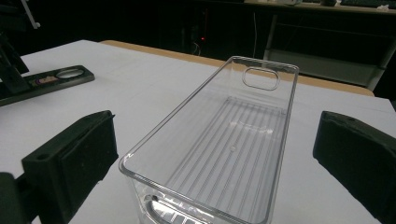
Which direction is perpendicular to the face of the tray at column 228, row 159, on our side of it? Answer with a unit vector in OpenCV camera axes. [0.03, -0.82, -0.57]
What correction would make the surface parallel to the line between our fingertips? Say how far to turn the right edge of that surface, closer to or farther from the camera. turn it 1 degree closer to the camera
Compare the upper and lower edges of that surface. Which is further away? upper
